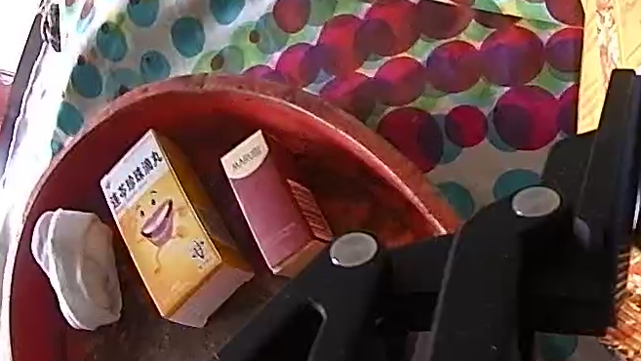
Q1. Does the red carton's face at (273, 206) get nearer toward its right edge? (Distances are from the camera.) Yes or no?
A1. Yes.

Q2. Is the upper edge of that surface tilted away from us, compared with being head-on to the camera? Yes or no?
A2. Yes.

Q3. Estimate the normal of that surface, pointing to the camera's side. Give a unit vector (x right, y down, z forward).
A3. [-0.46, -0.26, -0.85]

